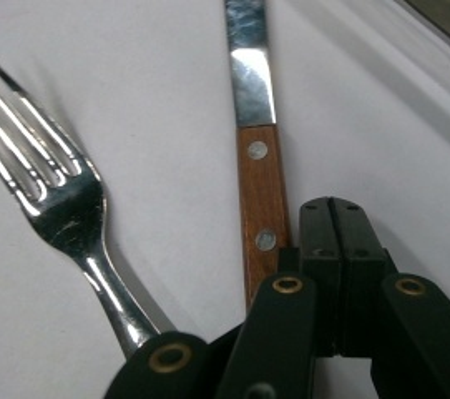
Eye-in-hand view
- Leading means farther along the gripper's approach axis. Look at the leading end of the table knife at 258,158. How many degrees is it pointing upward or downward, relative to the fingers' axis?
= Upward by 55°.
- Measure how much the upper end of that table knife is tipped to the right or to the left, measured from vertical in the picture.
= To the left by 4°.
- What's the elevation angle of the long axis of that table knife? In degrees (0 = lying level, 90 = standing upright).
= 2°.
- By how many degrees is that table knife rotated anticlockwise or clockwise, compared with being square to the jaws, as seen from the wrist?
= Anticlockwise by 7°.
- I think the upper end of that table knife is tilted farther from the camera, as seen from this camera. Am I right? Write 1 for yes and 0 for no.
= 1
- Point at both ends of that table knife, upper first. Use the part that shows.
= 246,0 and 269,303
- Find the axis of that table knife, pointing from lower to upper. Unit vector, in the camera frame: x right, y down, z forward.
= (-0.04, -0.95, 0.31)
